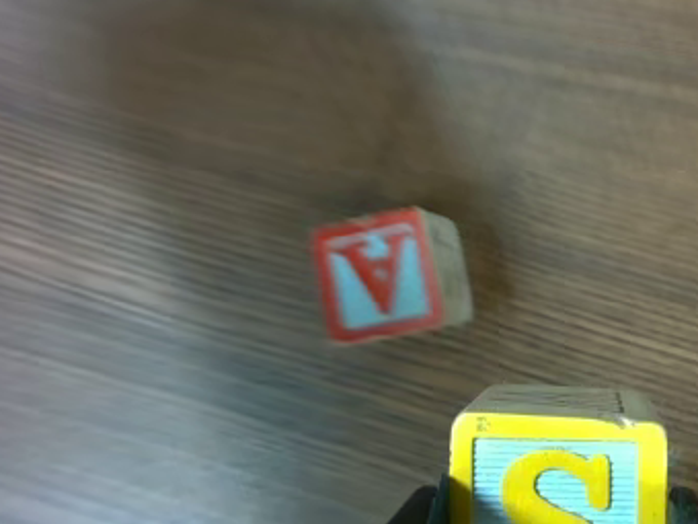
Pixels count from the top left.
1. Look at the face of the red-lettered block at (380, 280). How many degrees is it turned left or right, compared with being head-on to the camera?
21° left
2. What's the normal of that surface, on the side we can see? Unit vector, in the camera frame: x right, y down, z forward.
[-0.40, -0.02, -0.92]
